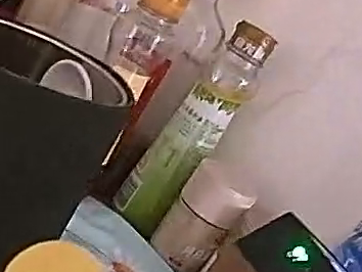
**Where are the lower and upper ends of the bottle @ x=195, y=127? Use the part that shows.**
x=126, y=223 and x=265, y=32

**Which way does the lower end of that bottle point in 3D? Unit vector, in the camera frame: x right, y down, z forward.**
(-0.57, 0.81, 0.17)

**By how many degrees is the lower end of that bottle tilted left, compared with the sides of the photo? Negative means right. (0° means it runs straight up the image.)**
36

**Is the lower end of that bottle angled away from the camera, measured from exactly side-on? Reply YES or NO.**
YES

